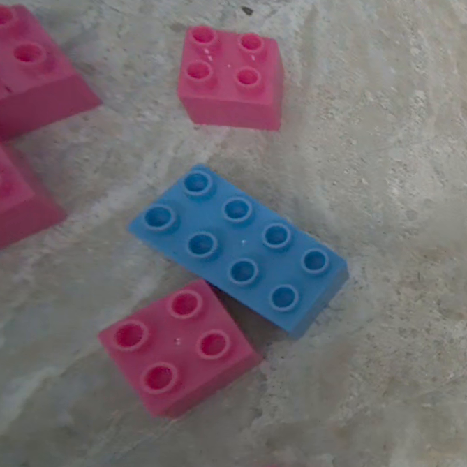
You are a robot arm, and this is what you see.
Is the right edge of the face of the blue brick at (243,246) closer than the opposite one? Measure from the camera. Yes
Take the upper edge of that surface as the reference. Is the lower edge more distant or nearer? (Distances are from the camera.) Nearer
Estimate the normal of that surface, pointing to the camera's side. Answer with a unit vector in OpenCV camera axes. [-0.22, -0.38, -0.90]
